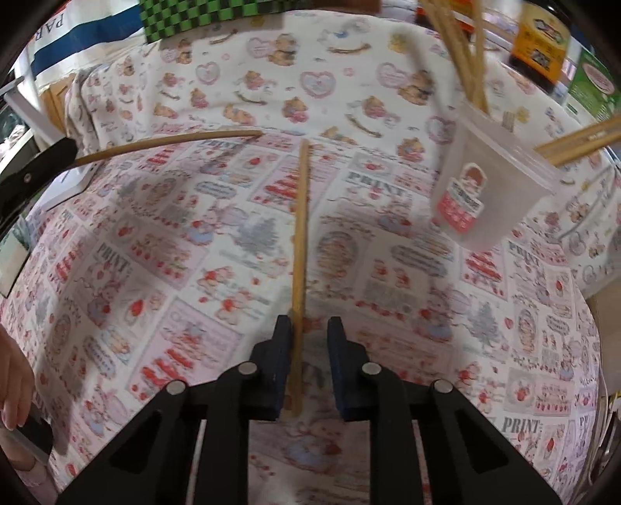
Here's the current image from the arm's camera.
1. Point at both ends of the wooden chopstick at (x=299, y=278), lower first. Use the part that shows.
(x=295, y=416) and (x=304, y=139)
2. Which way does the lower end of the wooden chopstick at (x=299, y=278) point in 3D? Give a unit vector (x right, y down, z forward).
(-0.01, 0.84, -0.55)
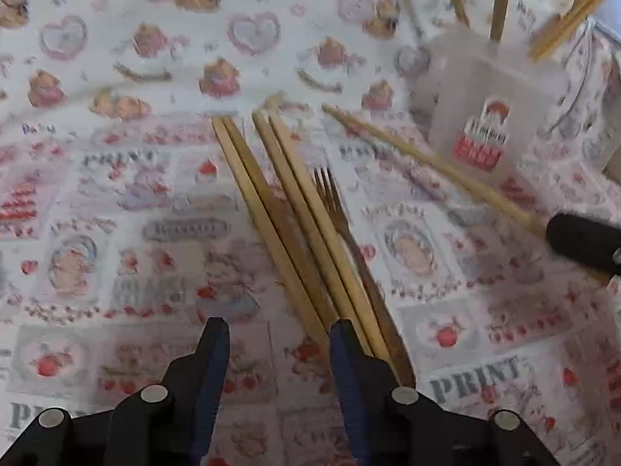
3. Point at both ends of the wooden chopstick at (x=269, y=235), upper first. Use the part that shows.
(x=214, y=117) and (x=325, y=352)
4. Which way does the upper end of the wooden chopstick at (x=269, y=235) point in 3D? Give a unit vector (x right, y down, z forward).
(-0.41, -0.71, 0.58)
